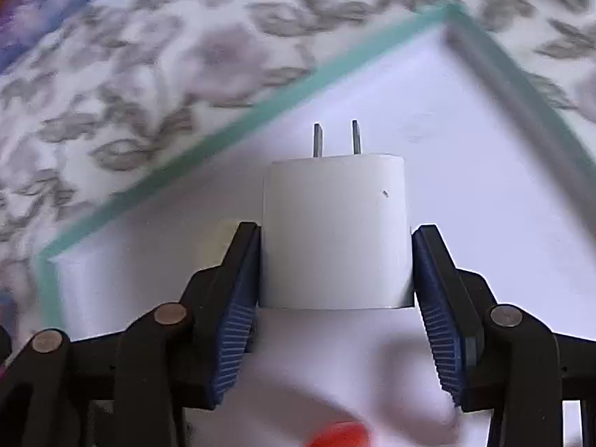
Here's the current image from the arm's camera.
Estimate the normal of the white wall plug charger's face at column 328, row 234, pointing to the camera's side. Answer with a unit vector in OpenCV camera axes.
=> x=-0.28, y=-0.13, z=-0.95
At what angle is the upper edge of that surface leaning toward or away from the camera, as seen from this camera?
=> 6° away from the camera
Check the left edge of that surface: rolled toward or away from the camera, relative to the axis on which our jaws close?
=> away from the camera
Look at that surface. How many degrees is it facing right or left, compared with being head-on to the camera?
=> 13° left
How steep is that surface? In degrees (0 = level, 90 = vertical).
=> 8°
